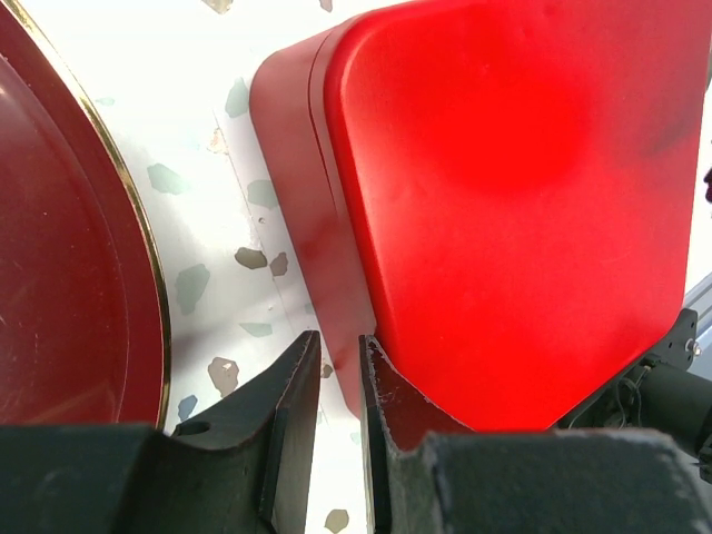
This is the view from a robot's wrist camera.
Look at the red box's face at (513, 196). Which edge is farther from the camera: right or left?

The right edge

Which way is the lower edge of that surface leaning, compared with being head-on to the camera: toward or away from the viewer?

Away from the viewer

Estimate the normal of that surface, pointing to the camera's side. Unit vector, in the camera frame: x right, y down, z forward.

[0.47, 0.23, -0.85]

